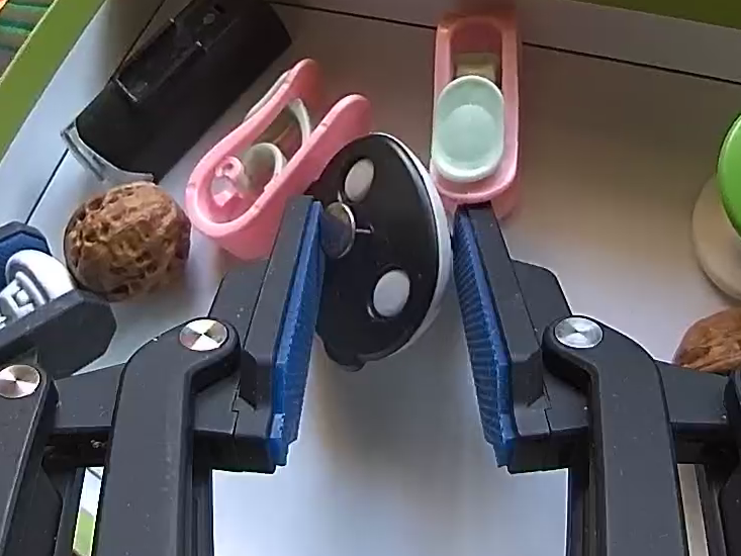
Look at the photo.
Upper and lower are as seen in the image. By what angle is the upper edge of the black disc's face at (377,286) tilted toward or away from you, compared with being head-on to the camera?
12 degrees toward
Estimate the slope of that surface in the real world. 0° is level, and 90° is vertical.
30 degrees
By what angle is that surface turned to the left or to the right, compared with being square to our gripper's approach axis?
34 degrees left
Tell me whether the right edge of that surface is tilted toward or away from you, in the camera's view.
Toward
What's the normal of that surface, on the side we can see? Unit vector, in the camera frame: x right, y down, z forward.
[-0.53, 0.16, -0.83]
